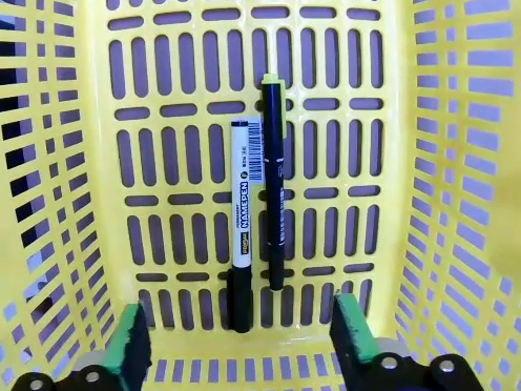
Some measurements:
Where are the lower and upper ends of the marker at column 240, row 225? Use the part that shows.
column 241, row 331 and column 239, row 120

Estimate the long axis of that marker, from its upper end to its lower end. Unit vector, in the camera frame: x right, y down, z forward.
x=0.00, y=0.97, z=0.24

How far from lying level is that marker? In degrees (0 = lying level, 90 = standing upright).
3 degrees

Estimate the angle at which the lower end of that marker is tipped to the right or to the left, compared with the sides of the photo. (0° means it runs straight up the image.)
0 degrees

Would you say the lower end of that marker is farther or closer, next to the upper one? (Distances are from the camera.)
farther

